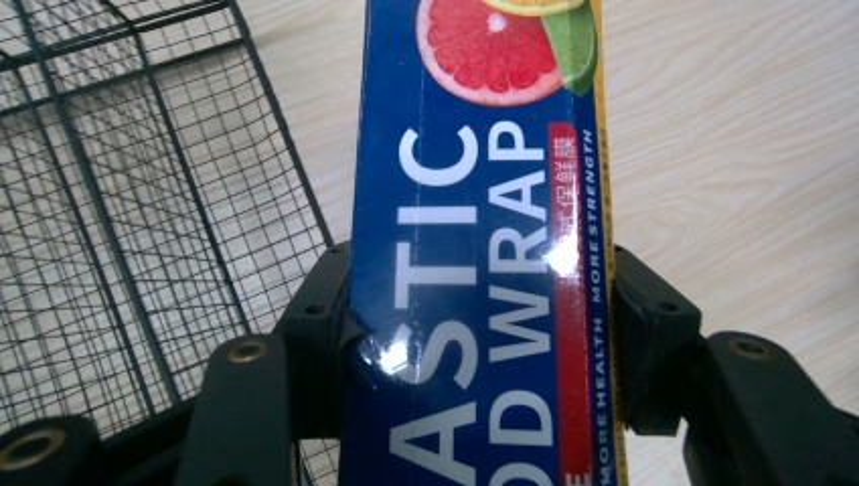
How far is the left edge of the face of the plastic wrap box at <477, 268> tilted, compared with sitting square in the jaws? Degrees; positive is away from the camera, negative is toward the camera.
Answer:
4
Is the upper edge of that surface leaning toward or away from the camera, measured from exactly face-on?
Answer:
away
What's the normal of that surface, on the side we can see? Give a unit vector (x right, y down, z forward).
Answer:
(-0.07, -0.20, -0.98)
